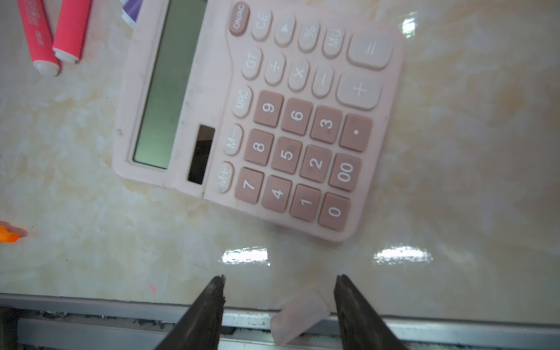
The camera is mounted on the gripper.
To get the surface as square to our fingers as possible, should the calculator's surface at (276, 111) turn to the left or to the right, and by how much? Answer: Turn it 7° right.
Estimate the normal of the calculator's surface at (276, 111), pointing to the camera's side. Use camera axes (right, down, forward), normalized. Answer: (-0.08, 0.00, -1.00)
